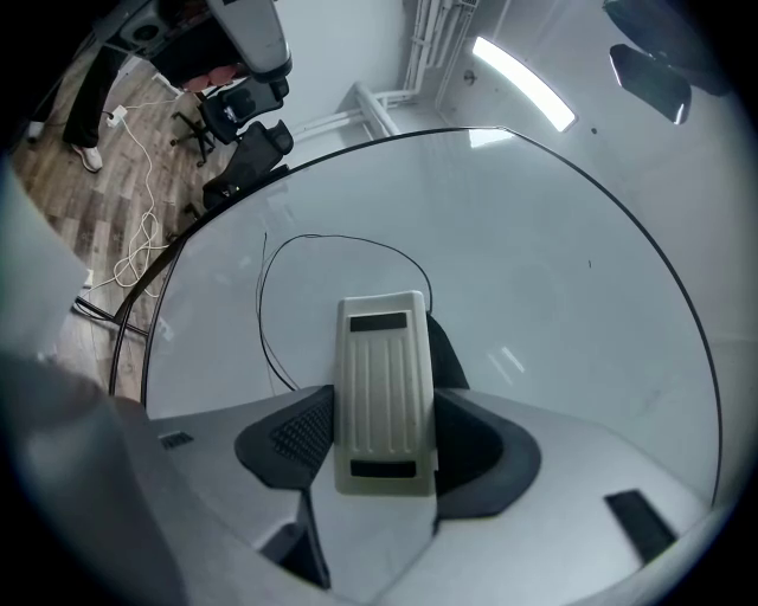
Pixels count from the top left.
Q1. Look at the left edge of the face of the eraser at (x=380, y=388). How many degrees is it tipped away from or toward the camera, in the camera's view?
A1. 9° away.

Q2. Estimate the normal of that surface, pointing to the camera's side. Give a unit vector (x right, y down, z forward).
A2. x=-0.17, y=-0.41, z=-0.89

